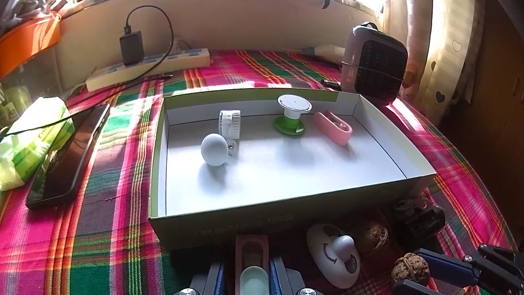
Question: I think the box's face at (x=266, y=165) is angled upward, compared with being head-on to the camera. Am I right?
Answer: Yes

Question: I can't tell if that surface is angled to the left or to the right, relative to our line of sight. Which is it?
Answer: Right

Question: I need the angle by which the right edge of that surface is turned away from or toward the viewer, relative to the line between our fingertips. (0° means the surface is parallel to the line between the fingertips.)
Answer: Away by 3°

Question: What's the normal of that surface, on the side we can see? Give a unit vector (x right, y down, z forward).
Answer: x=0.12, y=-0.77, z=-0.63

